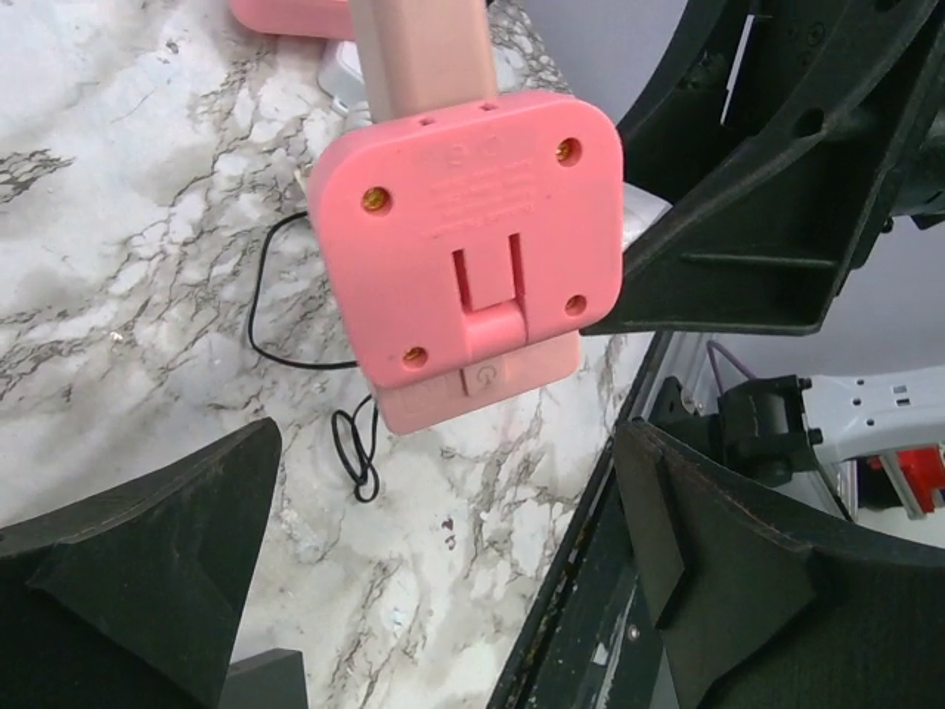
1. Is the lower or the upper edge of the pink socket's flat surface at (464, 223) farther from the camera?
lower
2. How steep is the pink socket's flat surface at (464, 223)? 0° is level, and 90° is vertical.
52 deg
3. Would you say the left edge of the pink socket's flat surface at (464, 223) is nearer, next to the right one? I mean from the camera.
yes
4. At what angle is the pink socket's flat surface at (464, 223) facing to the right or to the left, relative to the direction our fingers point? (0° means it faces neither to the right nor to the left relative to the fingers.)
right by 19 deg
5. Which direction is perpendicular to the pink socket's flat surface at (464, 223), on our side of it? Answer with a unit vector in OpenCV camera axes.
(0.31, 0.50, -0.81)
